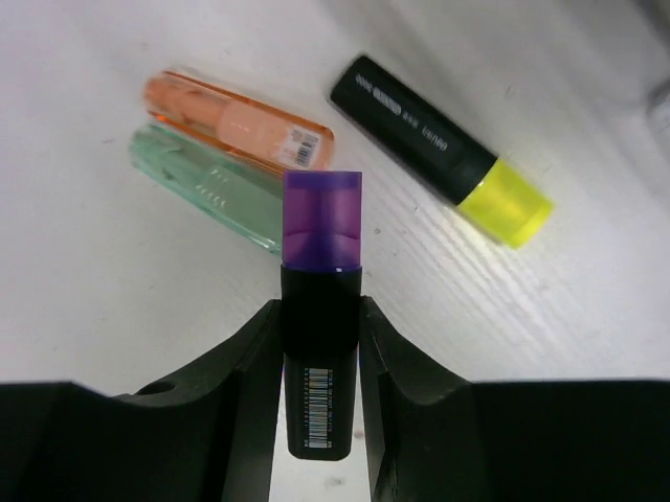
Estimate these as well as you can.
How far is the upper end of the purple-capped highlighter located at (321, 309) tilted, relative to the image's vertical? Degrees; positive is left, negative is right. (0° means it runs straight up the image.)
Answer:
-1
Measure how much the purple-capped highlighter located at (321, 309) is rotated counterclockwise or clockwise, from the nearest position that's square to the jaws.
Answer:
3° clockwise
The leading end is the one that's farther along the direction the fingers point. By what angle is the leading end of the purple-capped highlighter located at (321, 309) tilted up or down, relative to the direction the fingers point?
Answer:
48° up
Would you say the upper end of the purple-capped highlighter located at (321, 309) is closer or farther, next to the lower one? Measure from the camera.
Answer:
closer
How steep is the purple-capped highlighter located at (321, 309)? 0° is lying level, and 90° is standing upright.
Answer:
2°
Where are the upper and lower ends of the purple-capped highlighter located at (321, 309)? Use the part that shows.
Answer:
(324, 171) and (318, 459)
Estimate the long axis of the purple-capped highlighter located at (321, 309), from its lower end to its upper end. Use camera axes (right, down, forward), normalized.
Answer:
(0.02, -0.99, -0.14)
